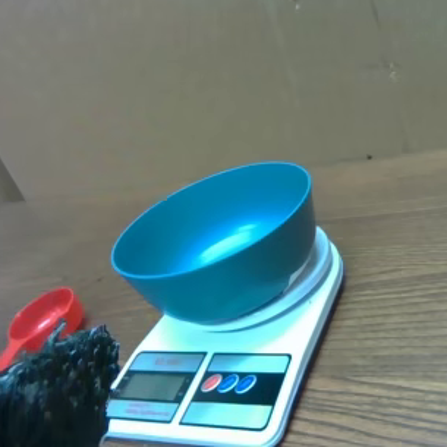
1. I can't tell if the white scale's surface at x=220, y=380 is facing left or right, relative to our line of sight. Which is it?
left
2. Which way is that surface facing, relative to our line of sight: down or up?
up
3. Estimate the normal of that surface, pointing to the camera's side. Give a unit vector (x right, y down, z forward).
[-0.42, -0.76, -0.49]
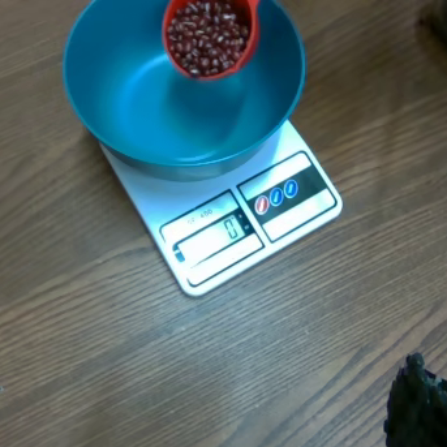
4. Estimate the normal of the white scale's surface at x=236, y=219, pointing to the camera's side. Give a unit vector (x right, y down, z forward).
[0.12, -0.24, -0.96]
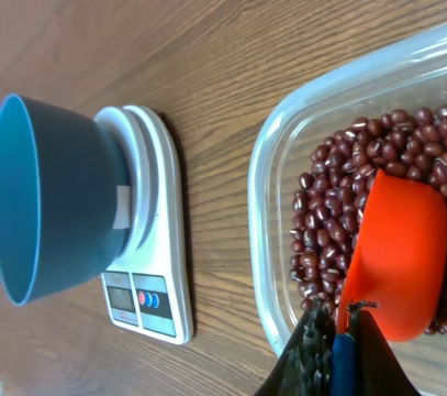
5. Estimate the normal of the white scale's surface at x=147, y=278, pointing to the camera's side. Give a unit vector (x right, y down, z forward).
[-0.82, 0.12, -0.57]
